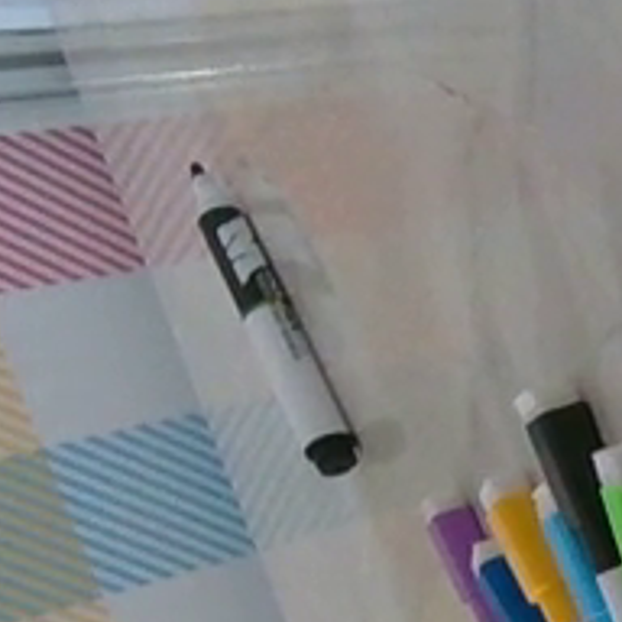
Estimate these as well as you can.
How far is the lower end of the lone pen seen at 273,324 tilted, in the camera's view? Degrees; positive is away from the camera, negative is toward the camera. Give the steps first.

Ends: lower 344,474; upper 195,162
Axis, upper to lower (right, down, forward): [0.33, 0.80, -0.49]
Result: -30

